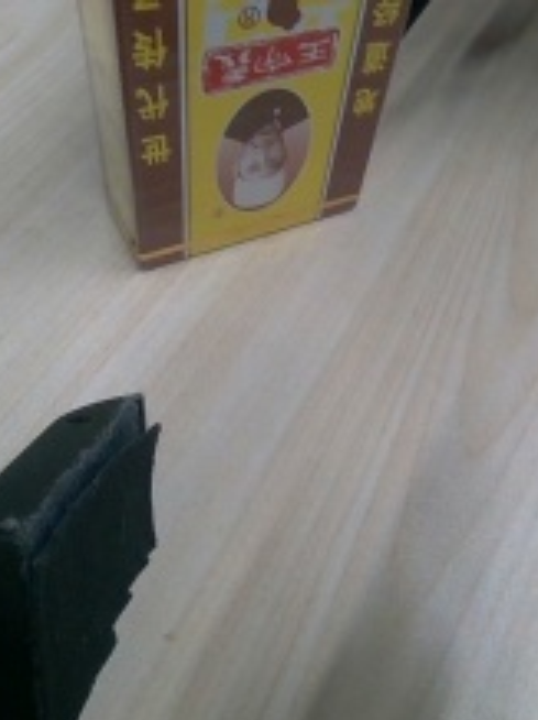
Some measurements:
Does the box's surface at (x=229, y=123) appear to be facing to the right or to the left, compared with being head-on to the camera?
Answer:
right
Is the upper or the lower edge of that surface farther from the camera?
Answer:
lower
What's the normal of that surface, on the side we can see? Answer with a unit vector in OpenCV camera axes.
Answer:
[0.43, 0.73, -0.53]
